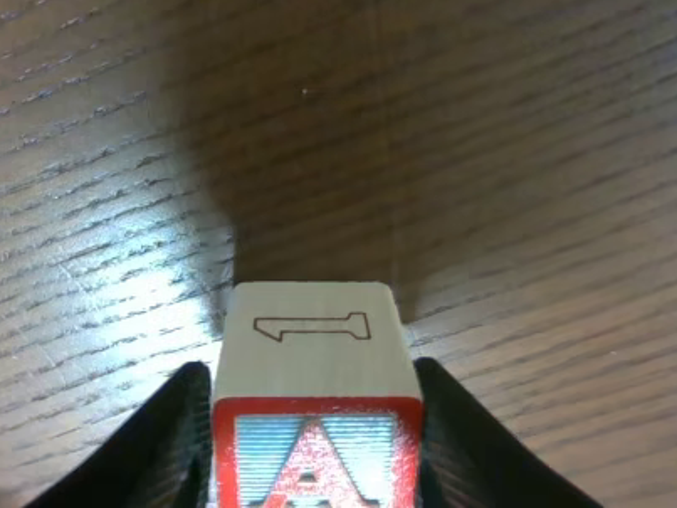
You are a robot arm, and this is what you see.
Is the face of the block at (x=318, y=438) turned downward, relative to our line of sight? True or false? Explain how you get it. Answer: Normal (right, down, forward): [0.09, 0.34, -0.94]
Result: true
